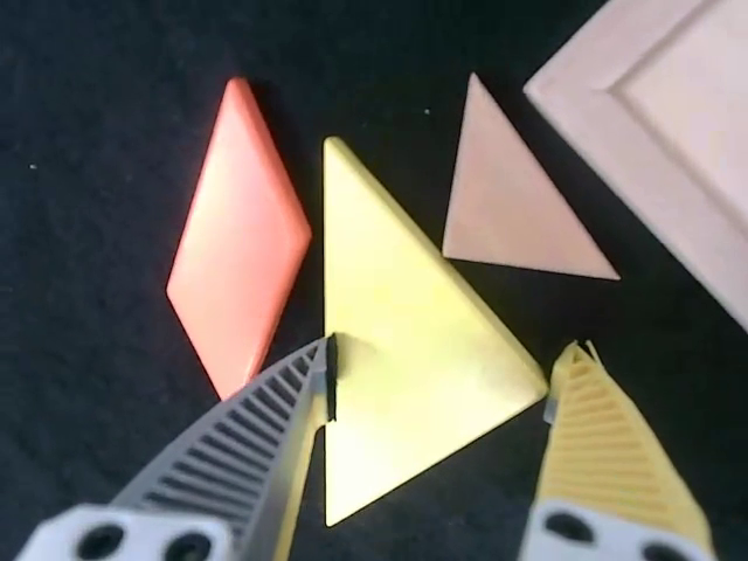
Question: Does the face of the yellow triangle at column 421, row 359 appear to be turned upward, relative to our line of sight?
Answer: no

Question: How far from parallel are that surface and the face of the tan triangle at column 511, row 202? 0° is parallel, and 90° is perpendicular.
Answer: 3°

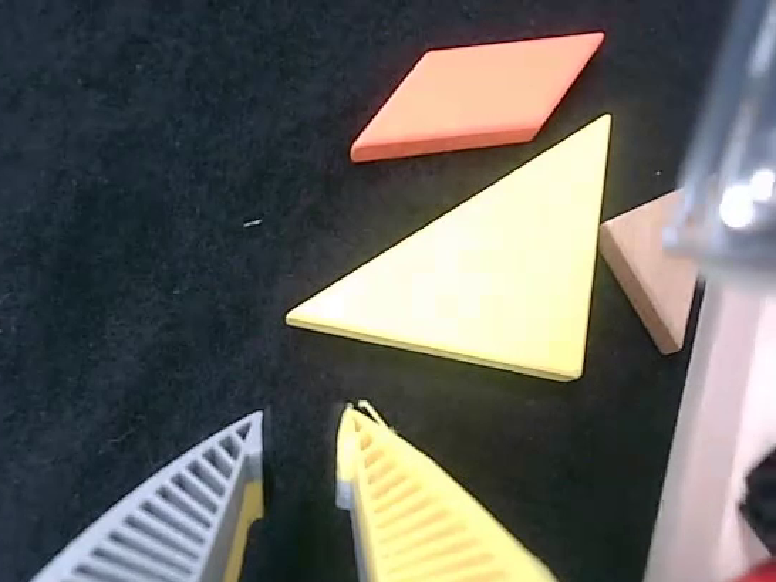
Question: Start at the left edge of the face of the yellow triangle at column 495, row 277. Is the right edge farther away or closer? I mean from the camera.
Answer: farther away

